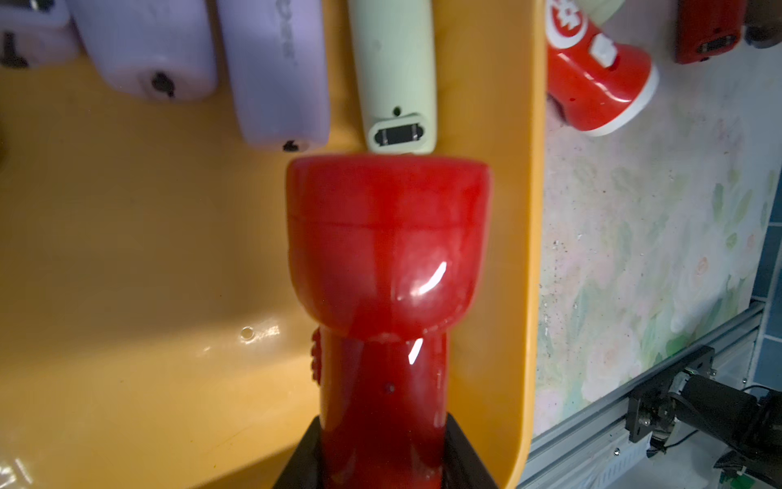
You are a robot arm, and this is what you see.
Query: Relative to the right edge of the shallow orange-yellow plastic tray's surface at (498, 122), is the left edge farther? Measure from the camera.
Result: Yes
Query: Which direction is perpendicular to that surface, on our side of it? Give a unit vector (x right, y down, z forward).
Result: x=-0.80, y=0.20, z=-0.56
